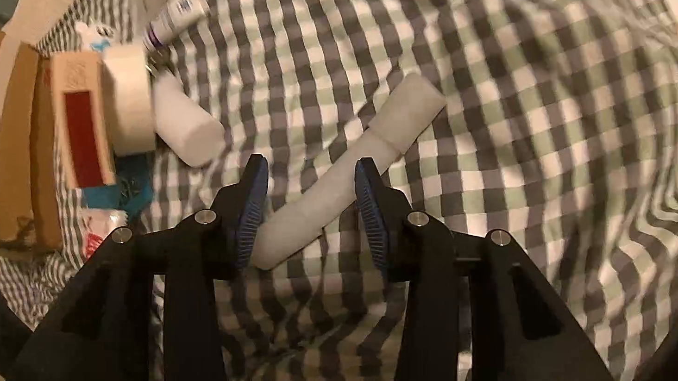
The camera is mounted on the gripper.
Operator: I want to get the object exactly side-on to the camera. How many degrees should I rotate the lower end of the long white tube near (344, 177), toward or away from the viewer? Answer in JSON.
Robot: {"turn": "toward", "degrees": 7}
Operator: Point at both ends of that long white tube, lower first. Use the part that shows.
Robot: (250, 263) and (430, 82)
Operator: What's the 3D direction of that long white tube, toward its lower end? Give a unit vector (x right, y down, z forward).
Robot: x=-0.69, y=0.70, z=0.15
